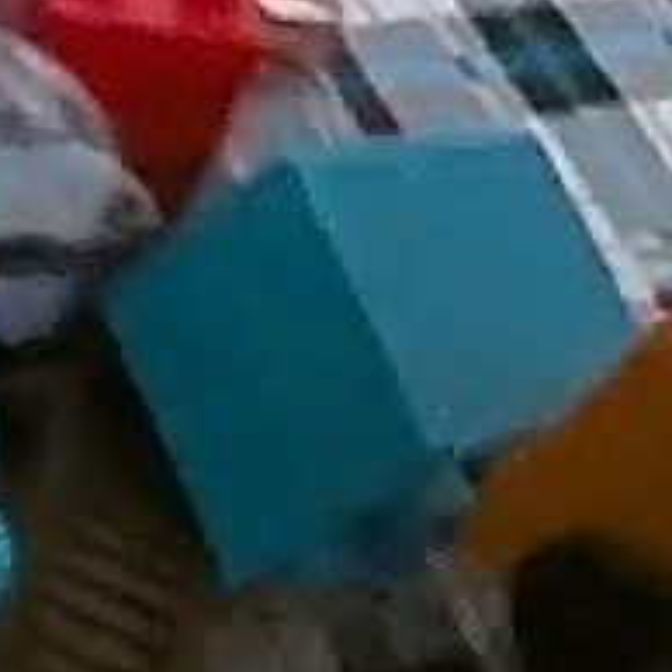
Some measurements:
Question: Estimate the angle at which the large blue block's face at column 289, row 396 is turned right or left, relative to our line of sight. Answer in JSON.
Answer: {"direction": "left", "degrees": 32}

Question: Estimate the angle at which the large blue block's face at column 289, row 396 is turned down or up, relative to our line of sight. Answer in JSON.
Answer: {"direction": "down", "degrees": 7}

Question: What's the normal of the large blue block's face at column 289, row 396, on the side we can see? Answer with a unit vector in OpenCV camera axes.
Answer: (-0.51, 0.08, -0.85)

